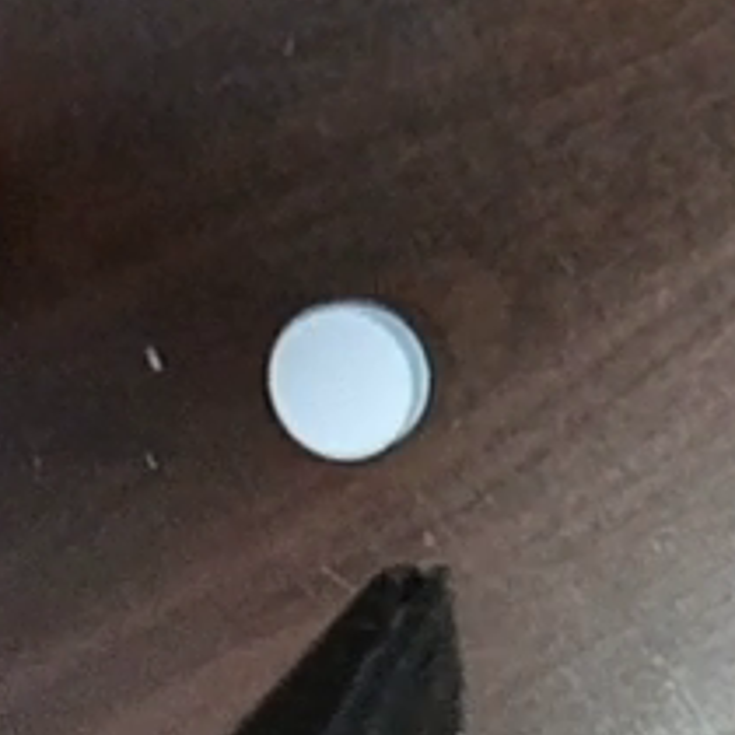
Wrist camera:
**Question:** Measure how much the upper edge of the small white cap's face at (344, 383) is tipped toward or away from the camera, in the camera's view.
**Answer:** Toward by 7 deg

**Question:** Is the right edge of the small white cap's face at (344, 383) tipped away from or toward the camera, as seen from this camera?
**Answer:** Toward

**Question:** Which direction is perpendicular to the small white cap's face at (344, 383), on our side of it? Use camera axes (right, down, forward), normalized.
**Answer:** (-0.27, 0.11, -0.96)

